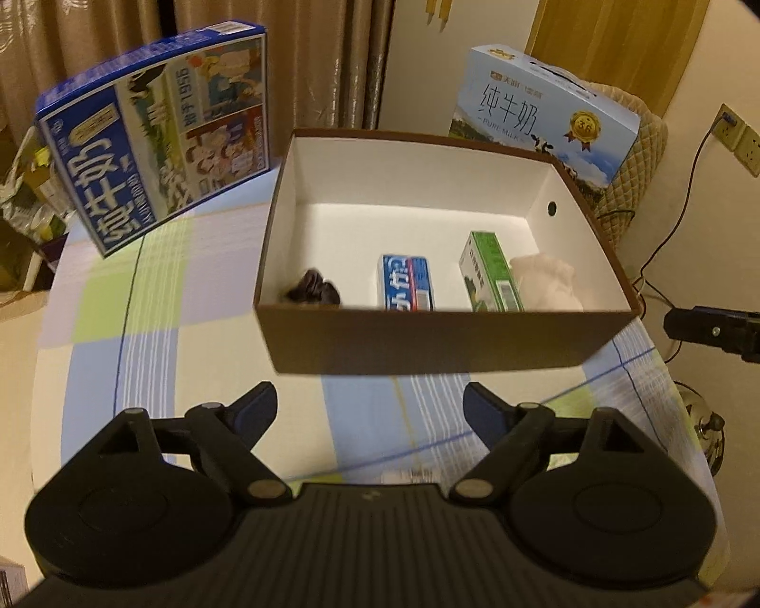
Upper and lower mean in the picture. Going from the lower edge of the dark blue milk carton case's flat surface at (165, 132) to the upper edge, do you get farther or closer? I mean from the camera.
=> Closer
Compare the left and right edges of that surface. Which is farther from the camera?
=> Right
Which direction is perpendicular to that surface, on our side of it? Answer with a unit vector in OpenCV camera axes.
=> (0.68, 0.66, -0.31)
